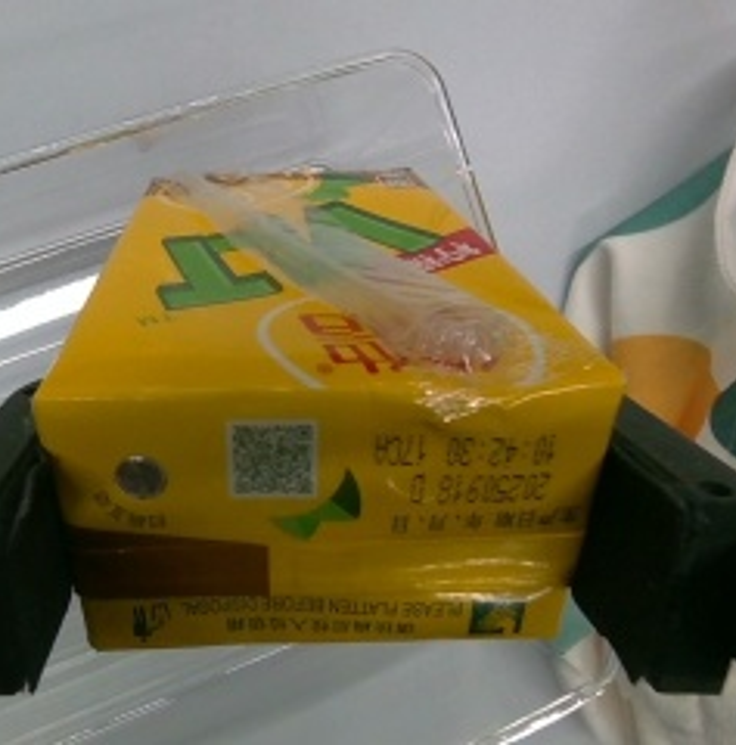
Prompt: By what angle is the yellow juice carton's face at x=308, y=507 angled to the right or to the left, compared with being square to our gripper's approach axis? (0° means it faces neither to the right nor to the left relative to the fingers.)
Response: left by 1 deg

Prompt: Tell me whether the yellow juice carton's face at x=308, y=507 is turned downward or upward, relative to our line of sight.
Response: down

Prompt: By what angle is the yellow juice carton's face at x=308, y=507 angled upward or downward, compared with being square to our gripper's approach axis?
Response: down by 7 deg

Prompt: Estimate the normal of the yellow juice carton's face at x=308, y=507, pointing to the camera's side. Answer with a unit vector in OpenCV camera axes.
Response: x=0.14, y=0.42, z=-0.90

